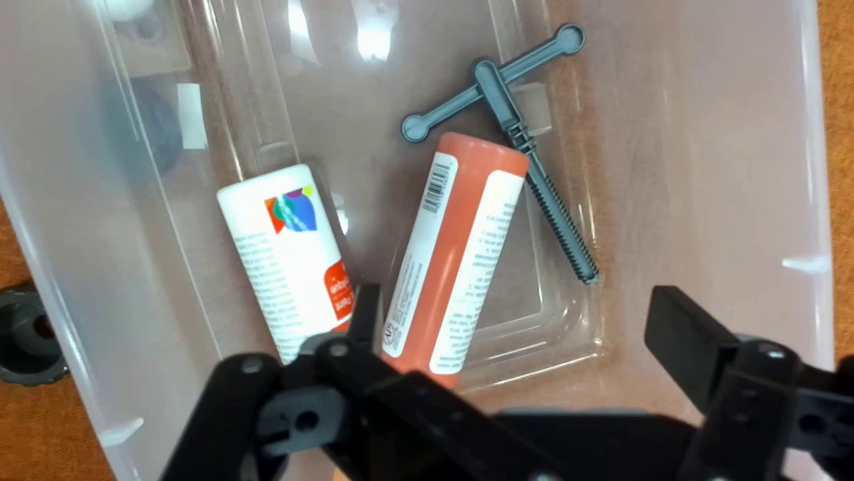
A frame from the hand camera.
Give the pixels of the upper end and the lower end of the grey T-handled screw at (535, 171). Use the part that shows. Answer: (479, 59) and (590, 282)
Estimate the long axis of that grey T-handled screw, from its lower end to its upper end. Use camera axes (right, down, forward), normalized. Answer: [-0.49, -0.85, -0.22]
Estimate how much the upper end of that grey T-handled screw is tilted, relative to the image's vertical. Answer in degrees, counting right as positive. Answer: -26
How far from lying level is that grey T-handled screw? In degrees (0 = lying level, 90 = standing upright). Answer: 3 degrees
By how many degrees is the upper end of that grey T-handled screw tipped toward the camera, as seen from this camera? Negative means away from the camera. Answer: 12
